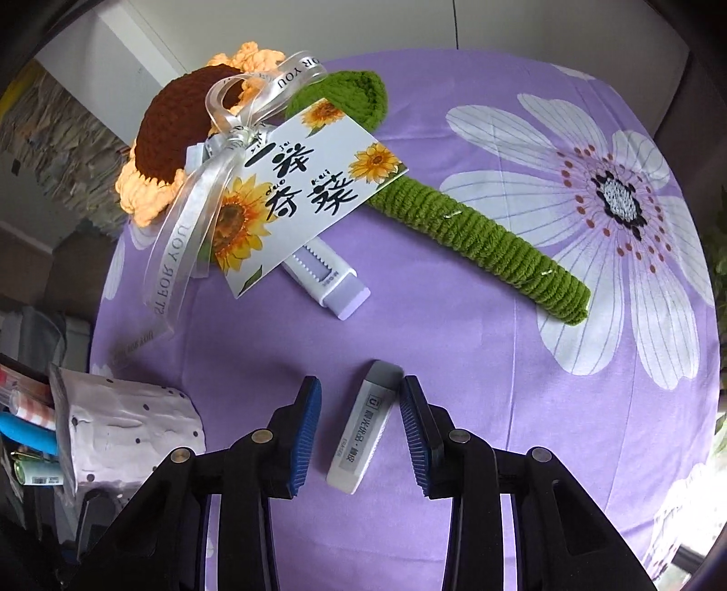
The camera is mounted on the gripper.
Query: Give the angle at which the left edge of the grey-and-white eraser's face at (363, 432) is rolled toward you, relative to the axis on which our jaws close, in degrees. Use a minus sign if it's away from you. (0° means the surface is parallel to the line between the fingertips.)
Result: -12
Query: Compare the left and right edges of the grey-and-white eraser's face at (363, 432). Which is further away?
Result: the left edge
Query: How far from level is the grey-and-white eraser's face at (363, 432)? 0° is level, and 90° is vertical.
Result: 2°
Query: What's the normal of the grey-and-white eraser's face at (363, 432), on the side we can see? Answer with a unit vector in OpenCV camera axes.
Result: [-0.19, -0.27, -0.94]
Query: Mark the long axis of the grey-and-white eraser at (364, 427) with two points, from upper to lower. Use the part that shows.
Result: (386, 362) and (341, 491)
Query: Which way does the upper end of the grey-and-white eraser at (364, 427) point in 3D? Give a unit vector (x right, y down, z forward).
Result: [0.31, -0.93, 0.21]
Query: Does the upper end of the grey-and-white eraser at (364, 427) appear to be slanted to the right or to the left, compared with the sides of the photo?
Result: to the right
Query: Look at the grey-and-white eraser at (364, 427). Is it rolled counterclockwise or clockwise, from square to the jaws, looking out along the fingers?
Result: clockwise
